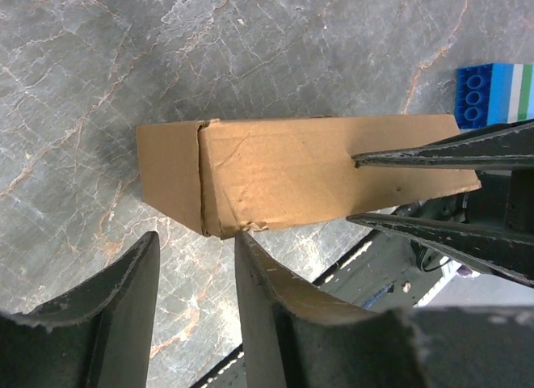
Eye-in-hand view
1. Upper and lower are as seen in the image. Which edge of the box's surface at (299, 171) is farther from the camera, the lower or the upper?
the upper edge
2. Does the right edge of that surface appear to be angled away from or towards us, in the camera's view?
away from us
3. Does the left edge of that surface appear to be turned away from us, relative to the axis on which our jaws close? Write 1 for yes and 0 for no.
0
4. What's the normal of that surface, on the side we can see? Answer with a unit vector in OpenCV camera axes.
(0.54, -0.15, -0.83)
